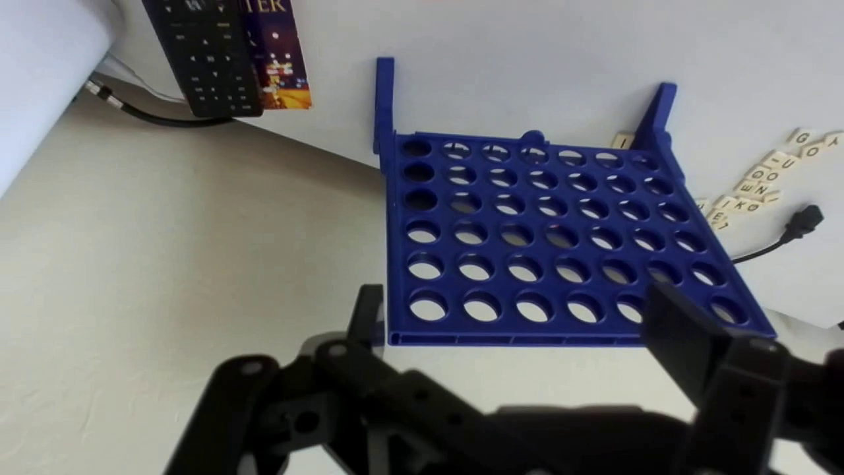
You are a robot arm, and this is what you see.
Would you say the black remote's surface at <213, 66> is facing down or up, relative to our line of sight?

Down.

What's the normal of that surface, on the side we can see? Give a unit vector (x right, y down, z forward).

x=0.16, y=0.73, z=-0.67

